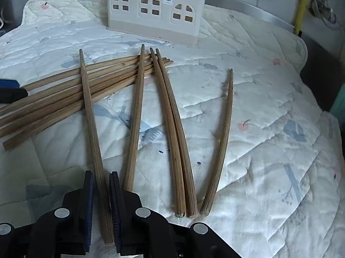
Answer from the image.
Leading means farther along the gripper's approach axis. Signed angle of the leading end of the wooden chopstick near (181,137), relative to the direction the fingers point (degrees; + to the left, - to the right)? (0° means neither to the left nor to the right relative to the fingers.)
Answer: -8
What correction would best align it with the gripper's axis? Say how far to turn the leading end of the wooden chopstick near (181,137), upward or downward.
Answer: Turn it 34 deg down.
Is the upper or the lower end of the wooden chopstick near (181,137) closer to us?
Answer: Lower.
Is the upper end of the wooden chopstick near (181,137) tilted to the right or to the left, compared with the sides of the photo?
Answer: Left.
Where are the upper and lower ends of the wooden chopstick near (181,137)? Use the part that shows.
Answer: (160,61) and (192,216)
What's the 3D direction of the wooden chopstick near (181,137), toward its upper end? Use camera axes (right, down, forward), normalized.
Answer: [-0.14, -0.74, 0.65]
